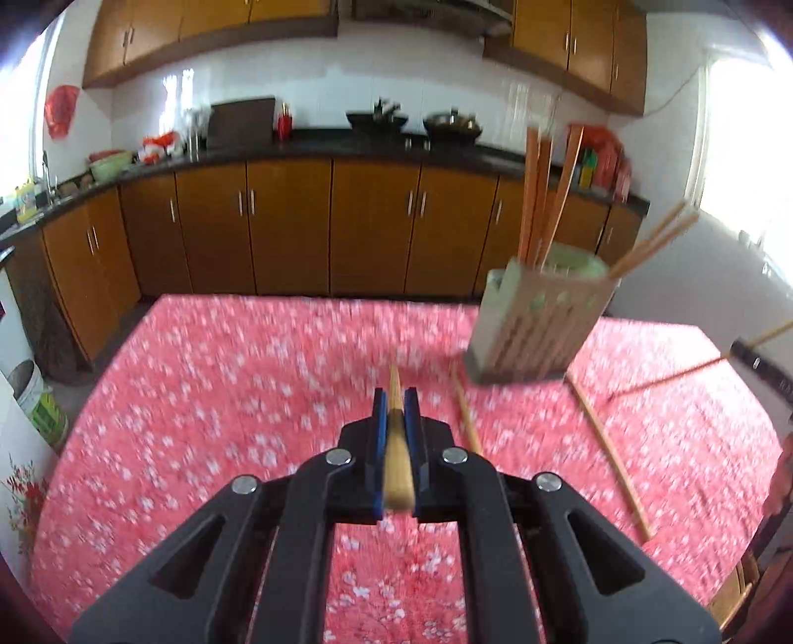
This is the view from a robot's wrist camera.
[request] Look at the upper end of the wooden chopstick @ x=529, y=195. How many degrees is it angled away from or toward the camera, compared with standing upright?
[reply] 29° toward.
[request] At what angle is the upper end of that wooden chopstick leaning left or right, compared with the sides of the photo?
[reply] 5° right.
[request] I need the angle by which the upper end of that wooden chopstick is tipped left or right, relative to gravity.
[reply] 9° left.
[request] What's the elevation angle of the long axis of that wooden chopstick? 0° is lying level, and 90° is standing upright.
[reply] 60°.
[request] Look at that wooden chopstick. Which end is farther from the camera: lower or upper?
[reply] Lower.
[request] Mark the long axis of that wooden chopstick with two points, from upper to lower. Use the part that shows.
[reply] x=532, y=127 and x=522, y=262
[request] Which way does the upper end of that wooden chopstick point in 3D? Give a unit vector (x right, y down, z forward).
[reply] (-0.22, -0.51, -0.83)
